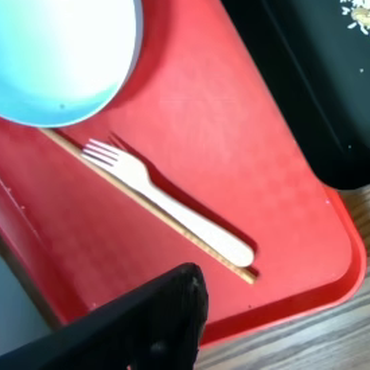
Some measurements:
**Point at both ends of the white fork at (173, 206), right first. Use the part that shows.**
(251, 264) and (87, 142)

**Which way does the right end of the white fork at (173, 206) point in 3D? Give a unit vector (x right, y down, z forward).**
x=0.74, y=0.63, z=-0.24

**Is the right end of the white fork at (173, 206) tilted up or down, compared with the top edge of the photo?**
down

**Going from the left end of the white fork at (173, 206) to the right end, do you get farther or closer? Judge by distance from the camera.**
closer

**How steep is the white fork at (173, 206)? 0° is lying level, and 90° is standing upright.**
1 deg

